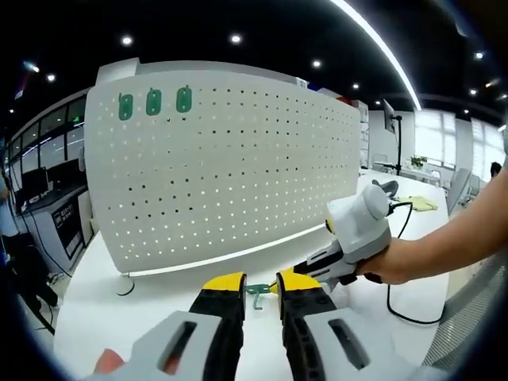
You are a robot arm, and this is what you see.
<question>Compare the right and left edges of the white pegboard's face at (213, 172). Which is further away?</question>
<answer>Right.</answer>
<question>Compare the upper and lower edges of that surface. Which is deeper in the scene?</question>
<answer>Lower.</answer>
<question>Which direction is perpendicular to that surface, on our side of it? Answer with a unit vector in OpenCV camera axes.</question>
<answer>[0.44, 0.24, -0.87]</answer>
